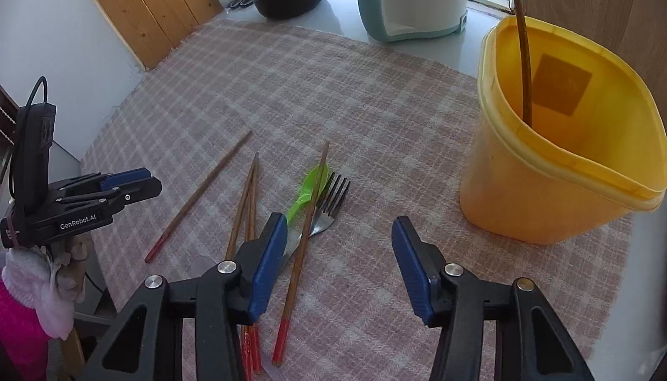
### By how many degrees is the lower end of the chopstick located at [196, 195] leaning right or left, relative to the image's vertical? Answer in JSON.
{"direction": "left", "degrees": 38}

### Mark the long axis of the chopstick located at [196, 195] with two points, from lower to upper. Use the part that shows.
[146, 263] and [251, 131]

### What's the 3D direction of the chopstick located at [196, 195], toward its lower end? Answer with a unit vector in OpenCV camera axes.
x=-0.60, y=0.78, z=-0.20

